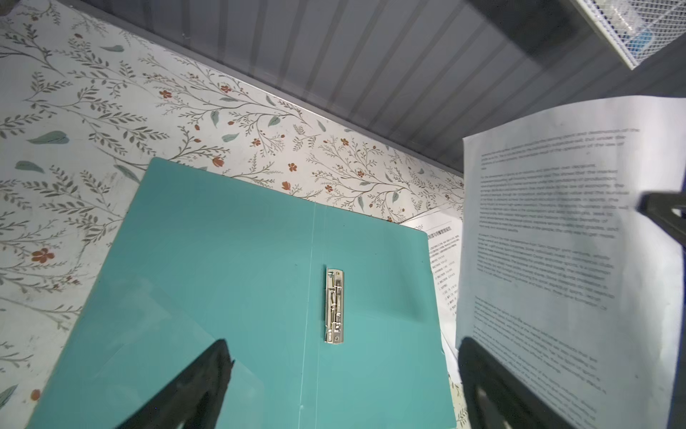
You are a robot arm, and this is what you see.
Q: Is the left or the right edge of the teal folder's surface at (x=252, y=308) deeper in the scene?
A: Right
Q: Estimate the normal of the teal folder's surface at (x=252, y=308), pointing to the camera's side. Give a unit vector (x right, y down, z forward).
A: (0.46, -0.42, -0.78)
